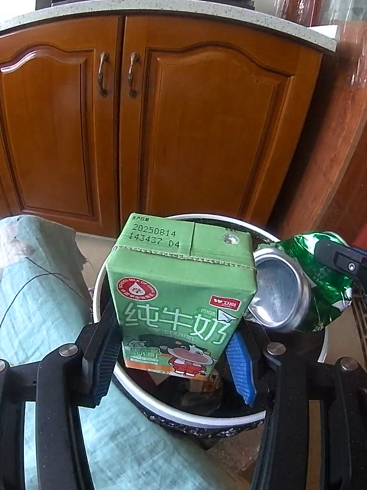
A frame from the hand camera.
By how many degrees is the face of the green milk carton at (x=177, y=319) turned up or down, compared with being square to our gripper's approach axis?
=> Down by 23°
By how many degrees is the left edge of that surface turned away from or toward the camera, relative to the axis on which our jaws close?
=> Away from the camera by 9°
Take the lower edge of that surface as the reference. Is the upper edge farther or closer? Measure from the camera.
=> Closer
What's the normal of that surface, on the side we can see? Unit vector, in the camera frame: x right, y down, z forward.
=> (-0.11, 0.63, -0.77)
